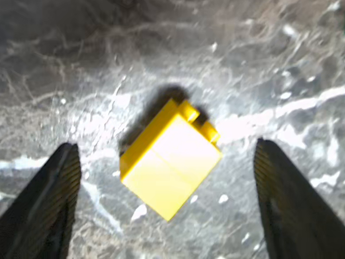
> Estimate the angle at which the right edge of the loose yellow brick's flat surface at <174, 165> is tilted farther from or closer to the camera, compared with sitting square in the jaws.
10° farther from the camera.
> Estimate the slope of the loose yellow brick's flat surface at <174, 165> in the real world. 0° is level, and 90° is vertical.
1°.
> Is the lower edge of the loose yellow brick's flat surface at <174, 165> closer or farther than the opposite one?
Farther.
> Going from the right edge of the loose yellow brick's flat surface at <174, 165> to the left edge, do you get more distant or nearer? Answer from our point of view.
Nearer.
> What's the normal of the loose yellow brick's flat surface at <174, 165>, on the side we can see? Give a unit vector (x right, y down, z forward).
[0.19, 0.49, -0.85]
